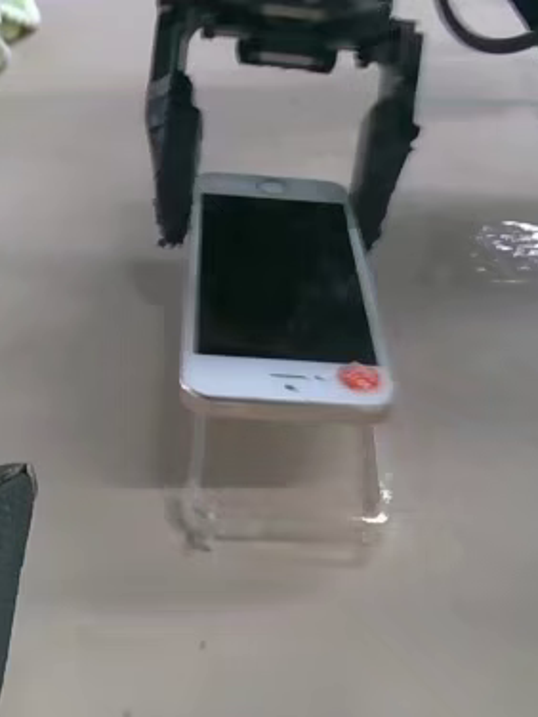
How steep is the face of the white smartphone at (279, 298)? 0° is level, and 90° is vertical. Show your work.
Normal (right, down, forward): [0.09, -0.73, -0.68]
Up: [0.03, -0.76, -0.65]
Result: 4°

